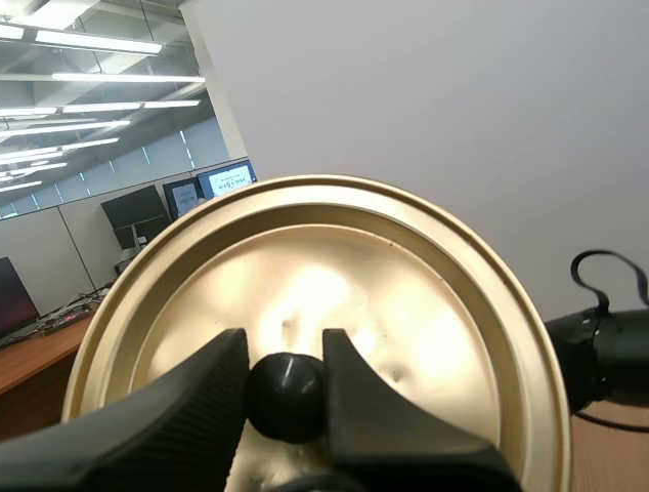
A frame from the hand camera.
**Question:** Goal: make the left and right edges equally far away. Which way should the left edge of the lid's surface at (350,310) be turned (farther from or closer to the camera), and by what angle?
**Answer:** turn it 7 degrees closer to the camera

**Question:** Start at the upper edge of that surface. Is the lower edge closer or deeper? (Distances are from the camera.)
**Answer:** closer

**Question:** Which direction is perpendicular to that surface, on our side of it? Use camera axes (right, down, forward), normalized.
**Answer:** (-0.18, -0.32, -0.93)

